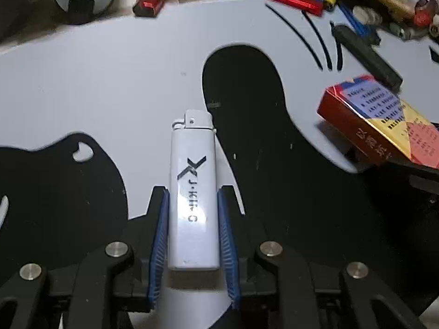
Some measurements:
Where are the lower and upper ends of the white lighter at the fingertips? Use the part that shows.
195,270 and 194,109

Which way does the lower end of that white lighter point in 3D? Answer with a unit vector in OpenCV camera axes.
(0.05, 0.89, -0.46)

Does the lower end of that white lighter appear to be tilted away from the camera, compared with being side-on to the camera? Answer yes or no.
no

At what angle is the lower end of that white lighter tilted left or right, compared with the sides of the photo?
0°

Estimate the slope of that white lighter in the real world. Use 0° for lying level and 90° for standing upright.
0°

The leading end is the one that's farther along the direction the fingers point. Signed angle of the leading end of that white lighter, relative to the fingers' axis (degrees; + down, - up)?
-39

